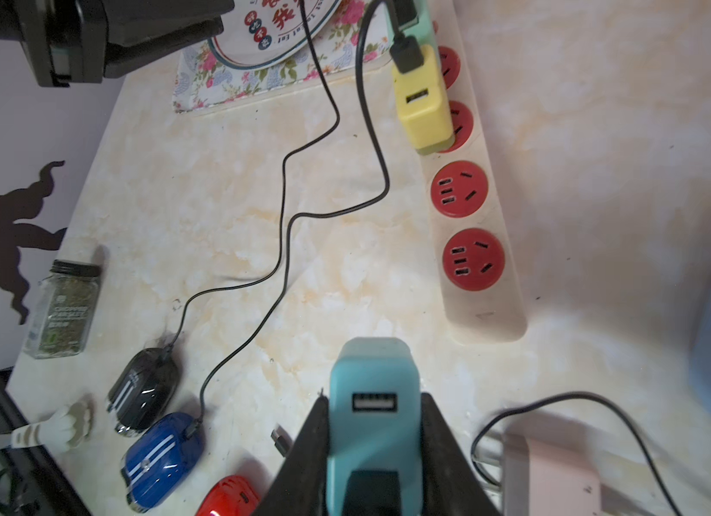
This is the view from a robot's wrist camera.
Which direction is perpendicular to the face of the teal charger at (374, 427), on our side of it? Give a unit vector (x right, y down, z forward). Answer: [-0.09, -0.12, -0.99]
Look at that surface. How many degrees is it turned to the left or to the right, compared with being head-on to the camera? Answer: 2° left.
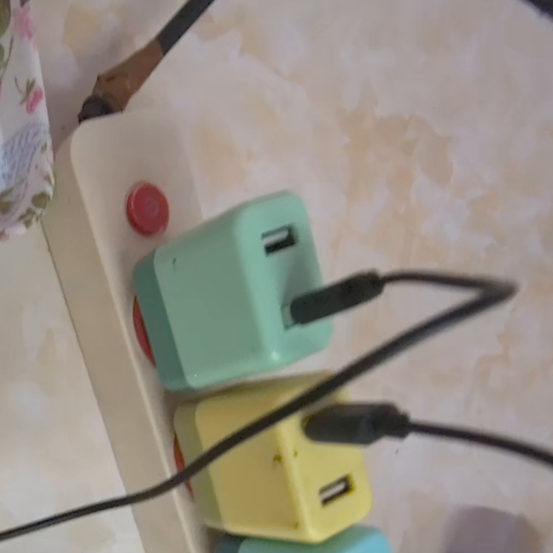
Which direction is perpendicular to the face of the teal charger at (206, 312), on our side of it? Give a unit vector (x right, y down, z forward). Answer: [-0.57, 0.16, -0.81]
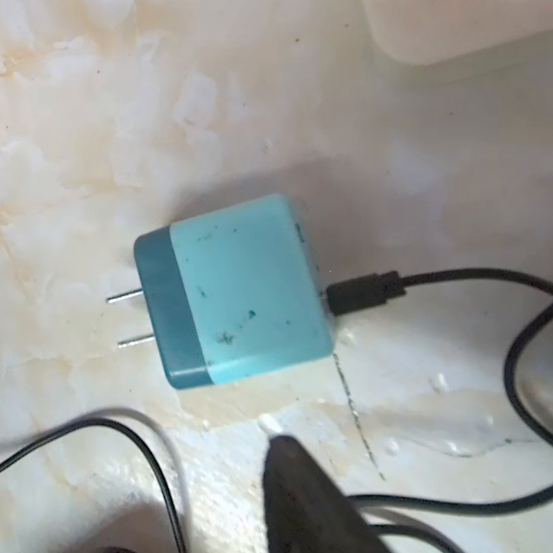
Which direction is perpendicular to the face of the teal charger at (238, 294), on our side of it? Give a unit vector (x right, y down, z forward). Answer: [-0.13, 0.07, -0.99]
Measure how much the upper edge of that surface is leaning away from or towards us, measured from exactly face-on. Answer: 5° towards.
